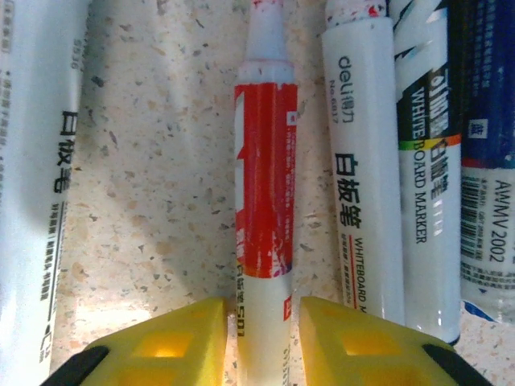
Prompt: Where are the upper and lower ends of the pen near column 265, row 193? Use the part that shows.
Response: column 264, row 0 and column 266, row 385

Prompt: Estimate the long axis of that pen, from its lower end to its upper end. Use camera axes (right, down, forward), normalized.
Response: [-0.01, -0.98, -0.22]

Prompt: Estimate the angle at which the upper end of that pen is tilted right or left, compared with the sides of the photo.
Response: 0°.

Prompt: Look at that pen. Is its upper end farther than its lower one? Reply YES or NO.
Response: NO

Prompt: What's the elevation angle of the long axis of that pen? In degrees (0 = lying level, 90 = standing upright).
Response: 1°.

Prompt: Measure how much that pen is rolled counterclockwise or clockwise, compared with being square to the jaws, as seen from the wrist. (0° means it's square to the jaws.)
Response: 0°.

